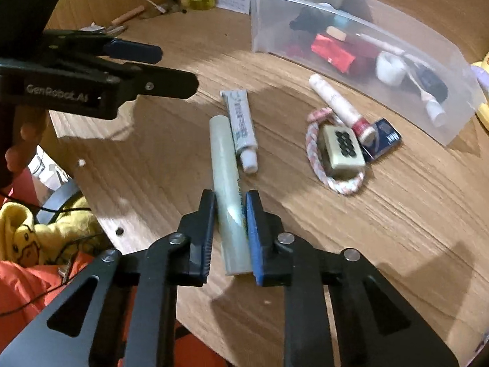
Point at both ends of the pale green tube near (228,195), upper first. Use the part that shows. (217,115) and (239,274)
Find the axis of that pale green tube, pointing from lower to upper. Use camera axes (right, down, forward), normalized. x=-0.16, y=-0.87, z=0.47
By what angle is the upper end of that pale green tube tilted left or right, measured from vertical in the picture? Left by 8°
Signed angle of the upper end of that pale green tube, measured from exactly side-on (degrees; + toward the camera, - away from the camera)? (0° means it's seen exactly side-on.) -29
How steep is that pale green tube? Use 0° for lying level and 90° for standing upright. 1°
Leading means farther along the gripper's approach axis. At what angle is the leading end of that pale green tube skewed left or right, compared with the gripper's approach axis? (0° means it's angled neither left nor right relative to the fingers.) Left by 8°
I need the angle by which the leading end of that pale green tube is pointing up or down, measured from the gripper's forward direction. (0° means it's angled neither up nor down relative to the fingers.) Up by 36°
